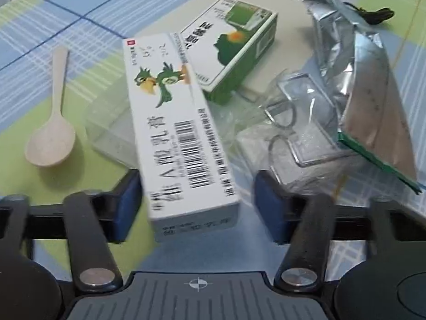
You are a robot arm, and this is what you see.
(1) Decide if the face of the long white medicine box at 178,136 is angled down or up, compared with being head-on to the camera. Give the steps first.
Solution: Normal (right, down, forward): [0.02, -0.58, -0.82]
Result: Up
